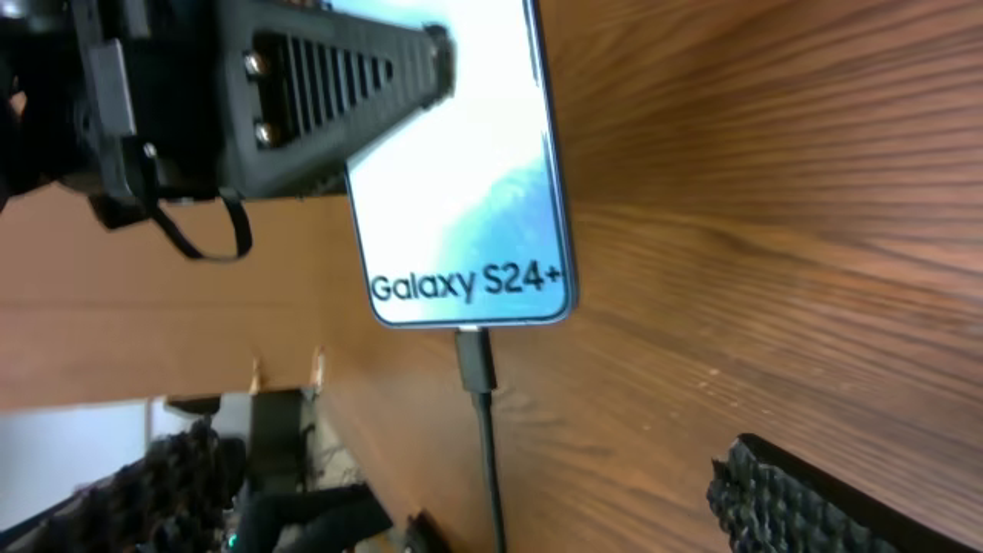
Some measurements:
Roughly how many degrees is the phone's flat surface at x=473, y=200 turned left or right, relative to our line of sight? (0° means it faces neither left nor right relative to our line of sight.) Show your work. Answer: Normal (right, down, forward): (-0.46, 0.18, -0.87)
Result: 30° left.
